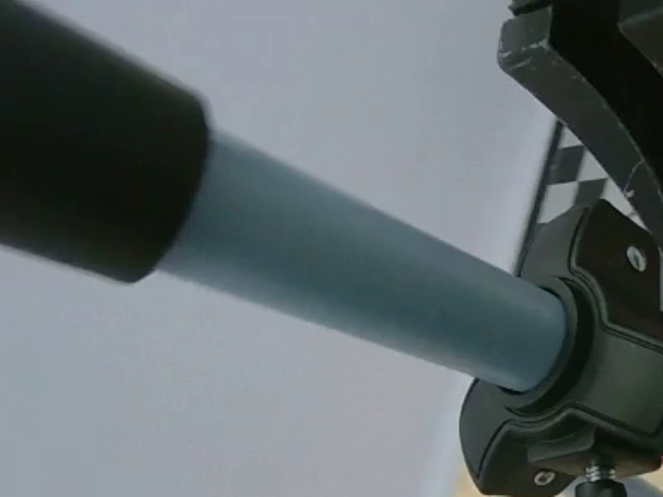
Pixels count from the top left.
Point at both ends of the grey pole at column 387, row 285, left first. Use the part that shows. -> column 184, row 204 and column 558, row 355
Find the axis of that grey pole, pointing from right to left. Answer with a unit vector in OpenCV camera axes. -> (-0.81, -0.33, -0.48)
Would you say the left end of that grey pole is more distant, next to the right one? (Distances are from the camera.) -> no
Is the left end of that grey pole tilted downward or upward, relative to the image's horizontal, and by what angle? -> upward by 22°
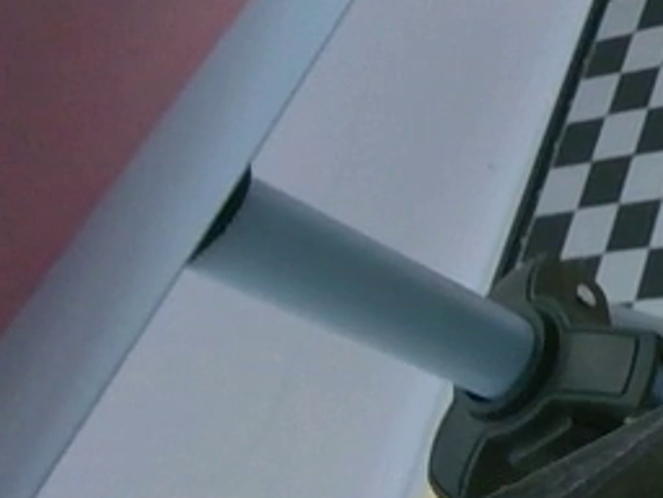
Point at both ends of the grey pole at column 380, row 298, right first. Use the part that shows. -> column 526, row 367 and column 216, row 220
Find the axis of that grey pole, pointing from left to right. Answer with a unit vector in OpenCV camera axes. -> (0.72, 0.44, 0.53)
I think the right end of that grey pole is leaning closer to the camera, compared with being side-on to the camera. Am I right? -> no
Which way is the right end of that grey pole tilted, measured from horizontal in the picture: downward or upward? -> downward
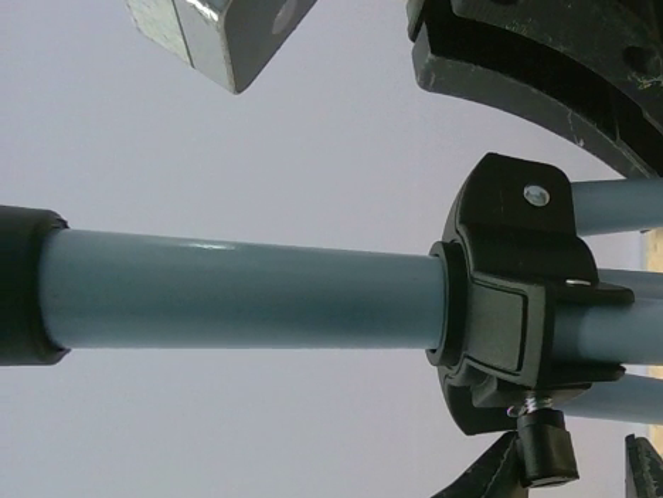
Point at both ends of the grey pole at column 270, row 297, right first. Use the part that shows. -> column 444, row 300 and column 42, row 294
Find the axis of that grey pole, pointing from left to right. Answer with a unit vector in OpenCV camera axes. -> (1.00, 0.02, 0.05)
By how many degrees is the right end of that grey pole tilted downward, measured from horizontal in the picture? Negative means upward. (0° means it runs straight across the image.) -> 1
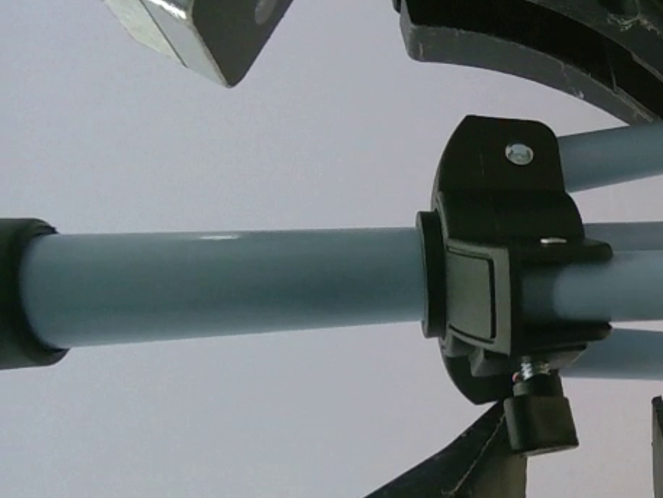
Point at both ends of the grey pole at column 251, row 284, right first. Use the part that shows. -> column 423, row 276 and column 21, row 294
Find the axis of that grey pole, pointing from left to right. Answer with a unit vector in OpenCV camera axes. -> (1.00, -0.05, -0.08)
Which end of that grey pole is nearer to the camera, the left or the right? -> the right end
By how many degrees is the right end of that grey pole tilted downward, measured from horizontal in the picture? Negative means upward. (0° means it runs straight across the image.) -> -3
